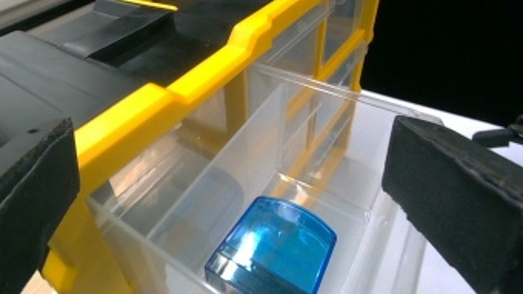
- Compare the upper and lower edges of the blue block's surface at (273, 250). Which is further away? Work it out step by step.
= Normal (right, down, forward): x=0.11, y=-0.65, z=-0.75
Result: the upper edge
